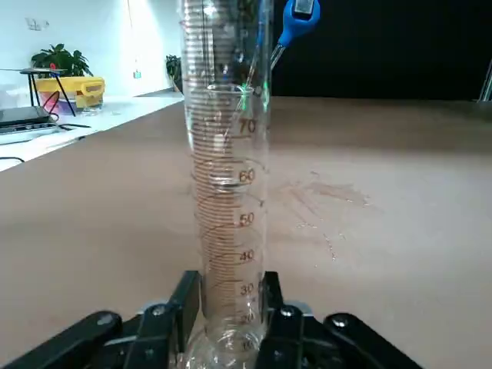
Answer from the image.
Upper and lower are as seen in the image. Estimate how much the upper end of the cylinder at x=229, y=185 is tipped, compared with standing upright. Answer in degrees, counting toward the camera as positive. -1
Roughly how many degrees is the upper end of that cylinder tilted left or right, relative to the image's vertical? Left by 1 degree
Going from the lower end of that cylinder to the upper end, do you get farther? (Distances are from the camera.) No
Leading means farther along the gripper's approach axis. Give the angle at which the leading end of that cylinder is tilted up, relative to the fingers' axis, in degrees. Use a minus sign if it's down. -74
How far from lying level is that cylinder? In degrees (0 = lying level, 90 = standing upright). 89 degrees
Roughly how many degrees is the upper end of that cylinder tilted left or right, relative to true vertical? 0 degrees
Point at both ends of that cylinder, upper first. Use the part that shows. x=225, y=0 and x=233, y=367
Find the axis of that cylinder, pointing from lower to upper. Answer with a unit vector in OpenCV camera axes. [0.00, -0.93, -0.38]
